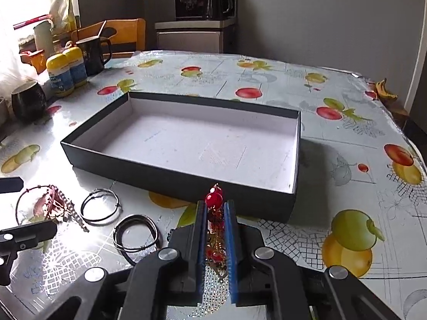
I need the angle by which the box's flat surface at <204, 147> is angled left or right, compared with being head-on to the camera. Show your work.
Normal (right, down, forward): x=-0.02, y=-0.77, z=-0.64
Result: left by 5 degrees

